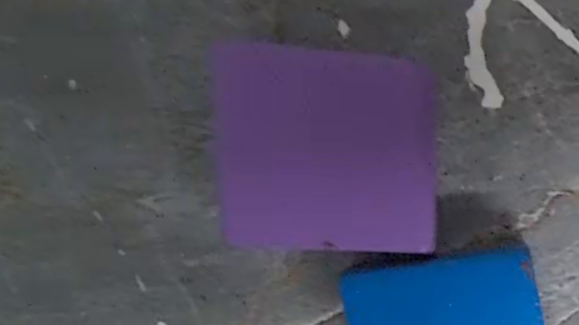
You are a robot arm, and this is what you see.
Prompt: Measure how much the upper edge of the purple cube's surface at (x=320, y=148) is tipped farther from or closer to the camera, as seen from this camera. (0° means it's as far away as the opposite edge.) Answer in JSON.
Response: {"direction": "farther", "degrees": 1}

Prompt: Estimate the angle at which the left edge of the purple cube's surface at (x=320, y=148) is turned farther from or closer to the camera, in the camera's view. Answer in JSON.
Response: {"direction": "farther", "degrees": 8}

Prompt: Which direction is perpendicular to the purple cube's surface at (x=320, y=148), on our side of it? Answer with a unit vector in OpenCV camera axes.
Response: [-0.17, 0.00, -0.99]

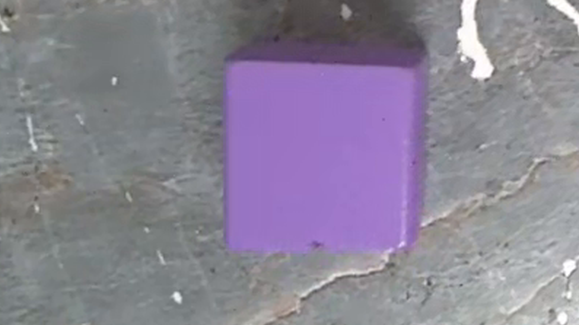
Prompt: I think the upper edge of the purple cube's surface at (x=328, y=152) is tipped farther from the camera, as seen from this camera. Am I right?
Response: No

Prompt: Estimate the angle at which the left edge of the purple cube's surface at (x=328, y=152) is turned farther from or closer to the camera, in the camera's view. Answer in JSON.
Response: {"direction": "farther", "degrees": 11}

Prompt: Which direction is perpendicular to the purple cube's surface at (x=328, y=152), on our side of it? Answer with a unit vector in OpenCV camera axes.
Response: [-0.22, 0.29, -0.93]

